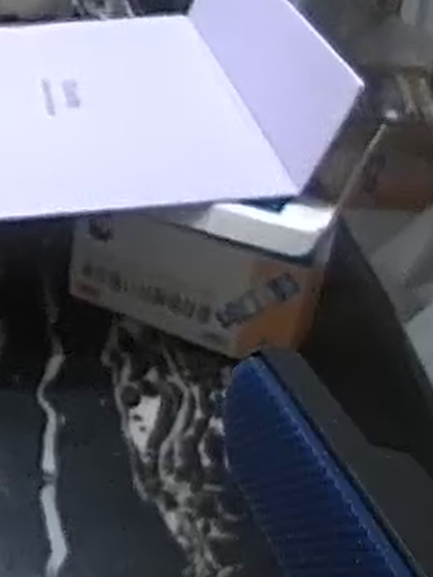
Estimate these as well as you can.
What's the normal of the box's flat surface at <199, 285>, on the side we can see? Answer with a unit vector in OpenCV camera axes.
x=-0.36, y=0.49, z=-0.79

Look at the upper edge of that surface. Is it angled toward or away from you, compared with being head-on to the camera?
Toward

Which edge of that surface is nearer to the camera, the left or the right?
Right

